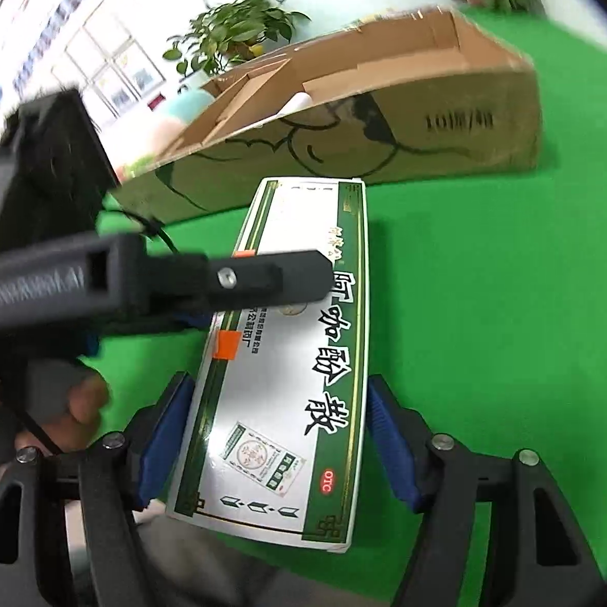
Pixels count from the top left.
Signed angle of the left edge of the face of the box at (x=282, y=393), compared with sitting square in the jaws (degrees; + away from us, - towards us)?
5
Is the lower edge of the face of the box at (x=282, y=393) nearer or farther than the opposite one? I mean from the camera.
nearer
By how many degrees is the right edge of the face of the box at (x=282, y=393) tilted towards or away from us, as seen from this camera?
towards by 4°
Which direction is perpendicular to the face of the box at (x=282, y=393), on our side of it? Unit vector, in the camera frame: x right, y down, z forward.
[-0.01, -0.56, -0.83]
